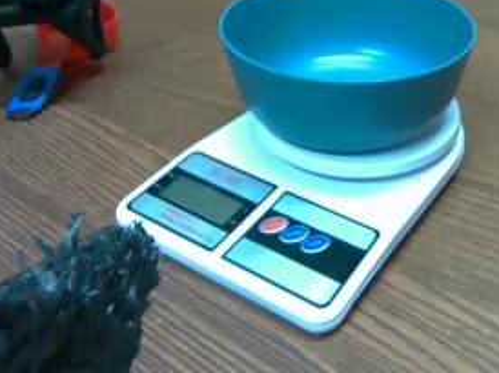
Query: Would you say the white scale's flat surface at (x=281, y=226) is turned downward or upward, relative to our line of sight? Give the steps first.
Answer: Normal (right, down, forward): (-0.13, -0.72, -0.68)
Result: up
